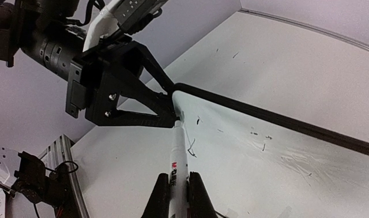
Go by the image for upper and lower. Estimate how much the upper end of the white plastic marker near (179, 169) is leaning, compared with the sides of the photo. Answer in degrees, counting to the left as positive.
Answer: -1
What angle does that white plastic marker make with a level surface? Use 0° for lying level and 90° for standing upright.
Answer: 19 degrees
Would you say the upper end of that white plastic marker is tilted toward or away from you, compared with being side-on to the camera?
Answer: Away
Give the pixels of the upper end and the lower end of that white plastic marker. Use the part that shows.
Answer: (179, 120) and (179, 217)
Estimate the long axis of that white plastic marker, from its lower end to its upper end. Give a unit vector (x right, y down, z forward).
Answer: [-0.01, -0.50, 0.86]
